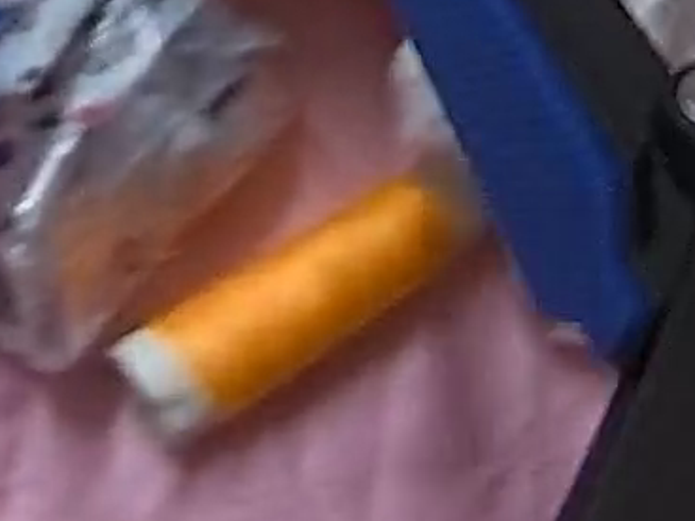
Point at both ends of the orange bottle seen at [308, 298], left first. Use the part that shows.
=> [138, 401] and [471, 183]
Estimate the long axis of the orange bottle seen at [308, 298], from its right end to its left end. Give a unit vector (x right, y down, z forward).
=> x=-0.75, y=0.52, z=-0.42
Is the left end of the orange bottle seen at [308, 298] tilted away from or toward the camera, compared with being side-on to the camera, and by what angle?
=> 23° toward
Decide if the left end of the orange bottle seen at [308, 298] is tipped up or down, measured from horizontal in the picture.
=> down
